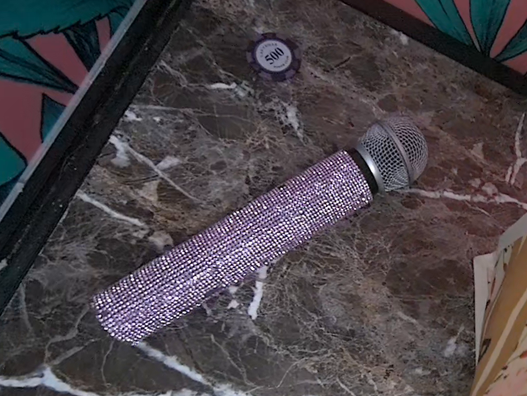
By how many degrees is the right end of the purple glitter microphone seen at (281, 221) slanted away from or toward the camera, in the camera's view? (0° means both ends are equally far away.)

1° away from the camera

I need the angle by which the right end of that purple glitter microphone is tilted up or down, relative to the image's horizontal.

31° up

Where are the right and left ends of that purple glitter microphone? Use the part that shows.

(423, 136) and (102, 328)

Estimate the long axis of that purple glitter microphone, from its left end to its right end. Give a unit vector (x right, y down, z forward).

x=0.85, y=-0.53, z=0.01

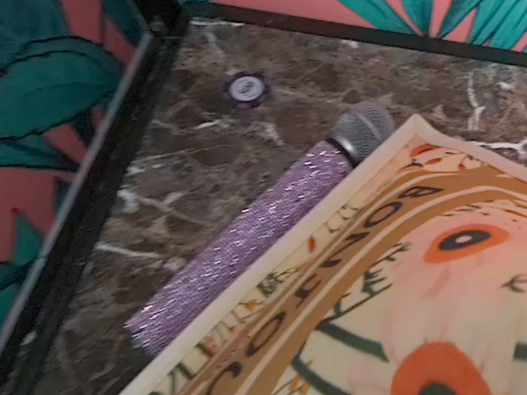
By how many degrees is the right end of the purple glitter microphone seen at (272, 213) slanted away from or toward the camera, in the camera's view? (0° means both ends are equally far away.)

7° away from the camera

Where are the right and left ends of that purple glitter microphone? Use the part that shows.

(384, 108) and (134, 342)

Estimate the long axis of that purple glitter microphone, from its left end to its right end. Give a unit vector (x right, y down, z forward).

x=0.72, y=-0.68, z=0.12

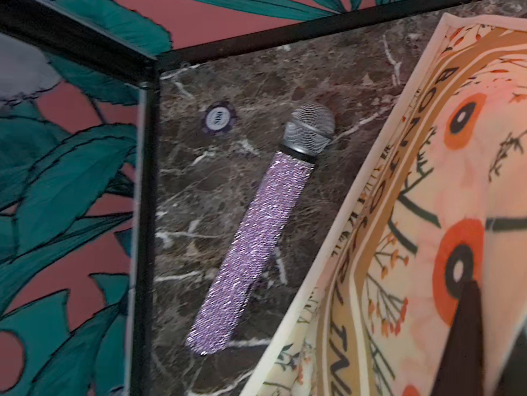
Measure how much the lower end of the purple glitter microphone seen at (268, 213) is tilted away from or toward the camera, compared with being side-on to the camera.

13° away from the camera

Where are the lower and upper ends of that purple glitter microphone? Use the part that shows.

(198, 355) and (320, 105)

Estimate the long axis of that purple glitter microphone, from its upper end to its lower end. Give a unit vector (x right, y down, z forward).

x=-0.38, y=0.91, z=0.18

